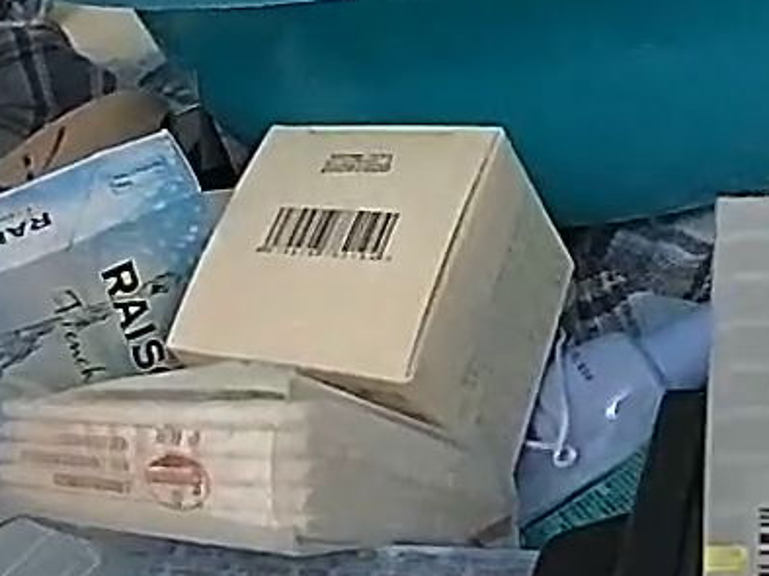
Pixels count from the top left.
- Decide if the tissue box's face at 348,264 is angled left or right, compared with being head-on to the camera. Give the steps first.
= Normal (right, down, forward): (-0.38, -0.57, -0.73)
Result: left
